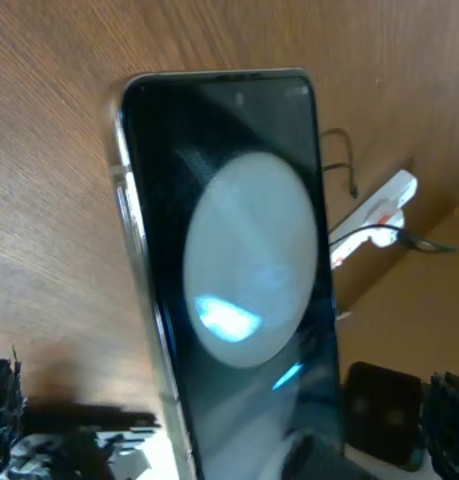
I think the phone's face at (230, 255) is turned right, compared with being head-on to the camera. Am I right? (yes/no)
yes

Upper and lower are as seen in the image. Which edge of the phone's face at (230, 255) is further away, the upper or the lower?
lower

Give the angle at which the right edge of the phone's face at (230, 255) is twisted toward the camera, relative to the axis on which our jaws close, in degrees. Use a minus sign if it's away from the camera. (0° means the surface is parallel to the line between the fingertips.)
-43

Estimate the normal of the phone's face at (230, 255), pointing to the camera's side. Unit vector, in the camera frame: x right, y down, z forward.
(0.69, 0.10, -0.72)

